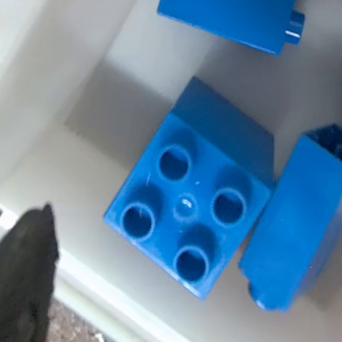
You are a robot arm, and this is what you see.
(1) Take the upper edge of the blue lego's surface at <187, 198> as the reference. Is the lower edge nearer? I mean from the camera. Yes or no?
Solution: No
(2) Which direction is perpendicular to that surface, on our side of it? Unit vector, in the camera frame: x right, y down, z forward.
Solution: x=-0.20, y=0.34, z=-0.92
